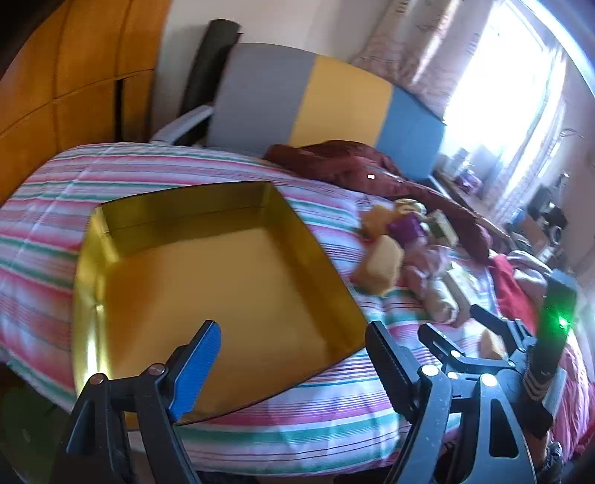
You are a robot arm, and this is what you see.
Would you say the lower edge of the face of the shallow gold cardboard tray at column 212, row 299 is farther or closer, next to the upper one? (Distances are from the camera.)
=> Closer
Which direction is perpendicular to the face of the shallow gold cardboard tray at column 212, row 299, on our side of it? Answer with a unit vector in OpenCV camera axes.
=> x=0.28, y=-0.69, z=-0.67
